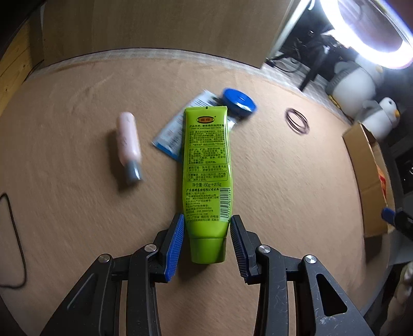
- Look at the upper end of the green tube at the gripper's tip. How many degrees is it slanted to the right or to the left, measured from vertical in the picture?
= 1° to the left
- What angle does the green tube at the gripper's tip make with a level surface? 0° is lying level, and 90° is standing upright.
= 2°
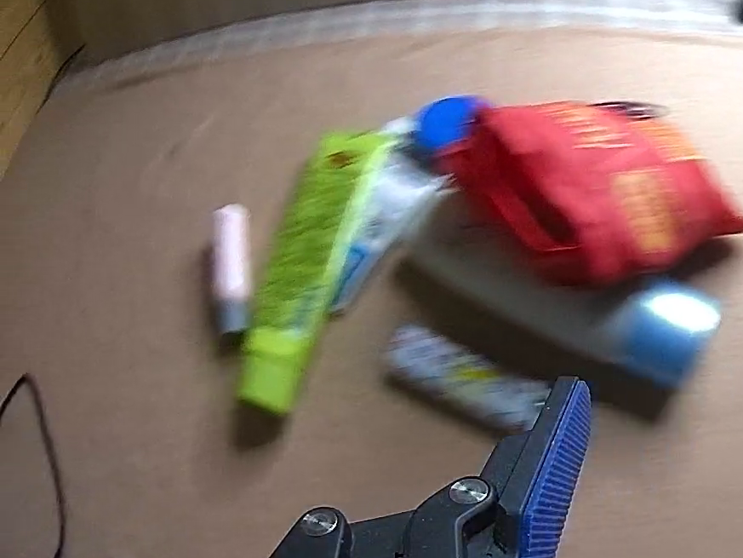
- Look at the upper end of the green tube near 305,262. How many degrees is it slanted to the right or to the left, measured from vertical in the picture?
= 19° to the right
